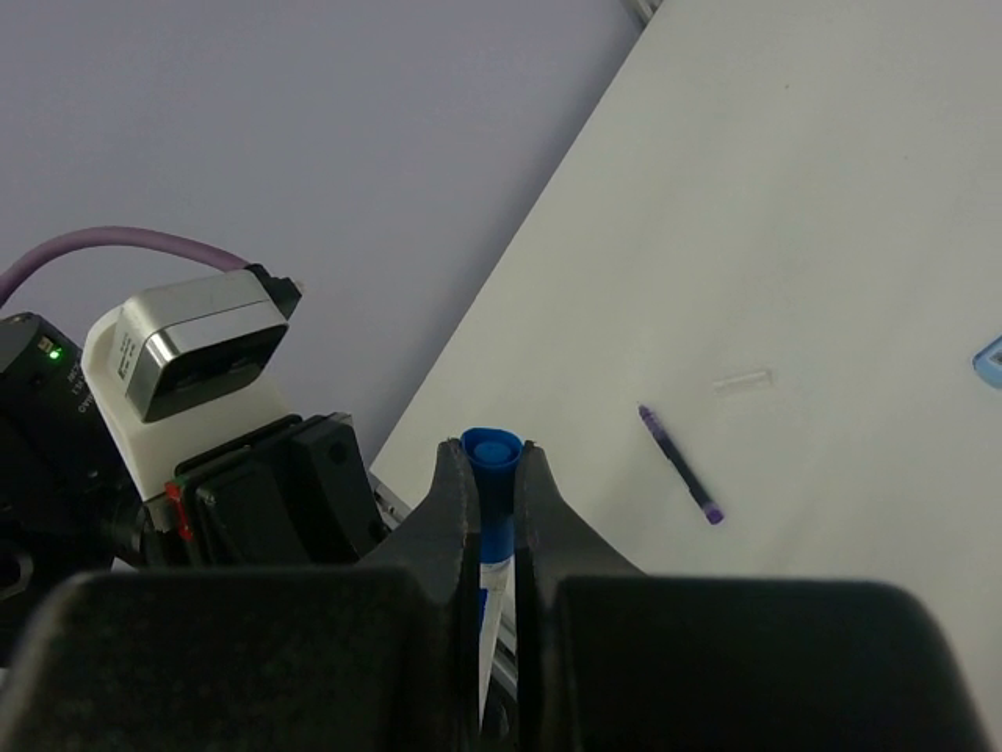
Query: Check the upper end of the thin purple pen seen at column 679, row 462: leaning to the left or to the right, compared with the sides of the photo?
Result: Left.
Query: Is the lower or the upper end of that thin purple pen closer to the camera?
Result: Lower.
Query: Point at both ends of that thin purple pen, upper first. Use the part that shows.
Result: column 640, row 405 and column 719, row 523
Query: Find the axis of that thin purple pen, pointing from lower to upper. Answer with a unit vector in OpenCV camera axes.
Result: [-0.25, -0.59, 0.77]
